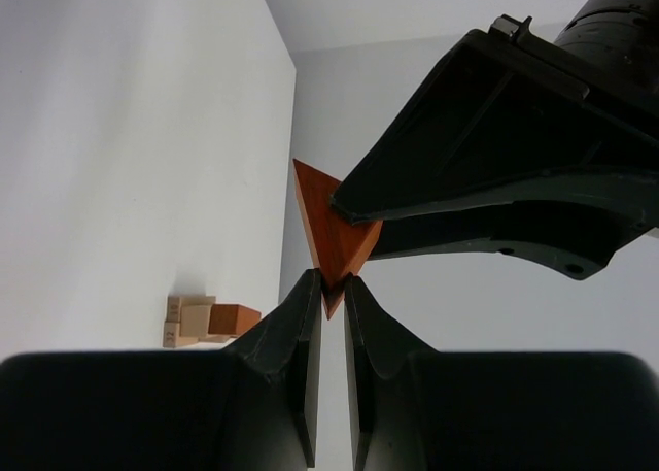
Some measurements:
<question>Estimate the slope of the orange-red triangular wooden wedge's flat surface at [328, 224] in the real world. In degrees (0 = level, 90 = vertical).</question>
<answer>76 deg</answer>
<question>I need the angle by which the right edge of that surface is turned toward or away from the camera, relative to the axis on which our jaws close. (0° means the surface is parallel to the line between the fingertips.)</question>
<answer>away by 4 deg</answer>
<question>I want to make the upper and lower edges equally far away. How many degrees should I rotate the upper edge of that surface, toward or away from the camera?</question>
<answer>turn it toward the camera by 33 deg</answer>
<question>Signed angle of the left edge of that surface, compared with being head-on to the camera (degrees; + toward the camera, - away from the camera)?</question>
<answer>4</answer>
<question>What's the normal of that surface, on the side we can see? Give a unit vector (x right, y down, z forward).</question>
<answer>x=0.05, y=-0.53, z=-0.85</answer>
